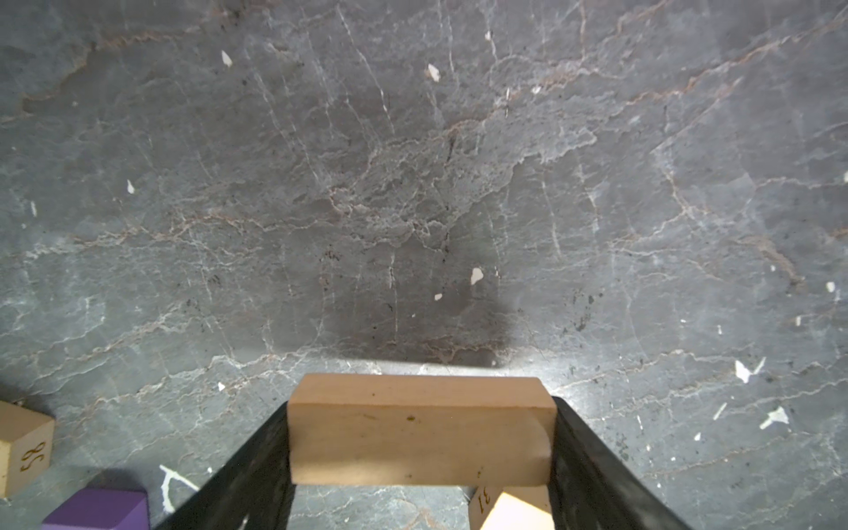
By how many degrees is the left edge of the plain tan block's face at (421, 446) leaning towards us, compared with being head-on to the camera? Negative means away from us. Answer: 0
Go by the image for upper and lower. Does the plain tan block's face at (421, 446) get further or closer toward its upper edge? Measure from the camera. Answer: closer
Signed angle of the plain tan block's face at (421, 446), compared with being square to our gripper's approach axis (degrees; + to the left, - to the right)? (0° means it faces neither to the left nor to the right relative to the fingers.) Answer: 1
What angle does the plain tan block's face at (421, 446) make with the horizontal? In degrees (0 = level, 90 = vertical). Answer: 1 degree
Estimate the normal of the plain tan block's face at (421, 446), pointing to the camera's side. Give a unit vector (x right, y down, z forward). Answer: (0.00, 0.20, -0.98)
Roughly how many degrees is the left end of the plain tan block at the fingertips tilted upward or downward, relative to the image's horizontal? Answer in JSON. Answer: {"direction": "none", "degrees": 0}
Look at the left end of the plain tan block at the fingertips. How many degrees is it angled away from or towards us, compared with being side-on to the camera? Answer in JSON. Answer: {"direction": "none", "degrees": 0}
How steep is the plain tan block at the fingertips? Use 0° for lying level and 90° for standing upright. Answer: 1 degree
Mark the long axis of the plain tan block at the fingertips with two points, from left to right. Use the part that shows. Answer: (282, 432) and (560, 432)
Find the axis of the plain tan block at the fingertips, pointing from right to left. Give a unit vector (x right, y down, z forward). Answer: (-1.00, 0.00, 0.00)
